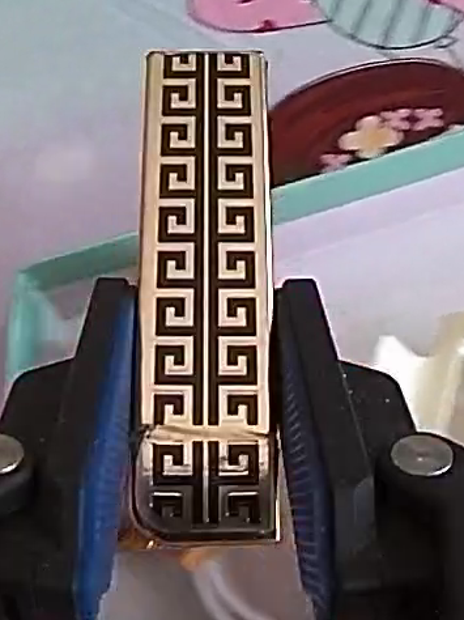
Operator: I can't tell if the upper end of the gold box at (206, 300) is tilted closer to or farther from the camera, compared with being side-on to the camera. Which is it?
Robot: Farther from the camera
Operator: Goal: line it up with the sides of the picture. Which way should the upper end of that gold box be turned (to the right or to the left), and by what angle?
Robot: 0 degrees
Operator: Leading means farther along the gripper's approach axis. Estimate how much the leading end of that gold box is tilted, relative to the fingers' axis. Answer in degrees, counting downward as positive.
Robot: -45
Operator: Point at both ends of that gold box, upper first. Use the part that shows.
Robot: (205, 50) and (206, 548)
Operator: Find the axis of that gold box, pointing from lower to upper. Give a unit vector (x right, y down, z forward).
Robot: [-0.01, -0.97, 0.25]
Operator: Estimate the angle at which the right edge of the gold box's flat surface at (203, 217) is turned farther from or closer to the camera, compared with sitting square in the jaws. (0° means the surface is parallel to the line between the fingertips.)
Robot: 2 degrees closer to the camera
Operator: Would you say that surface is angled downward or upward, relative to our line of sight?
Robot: Upward
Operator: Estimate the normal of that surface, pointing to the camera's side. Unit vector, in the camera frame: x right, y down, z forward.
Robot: [0.01, -0.28, -0.96]
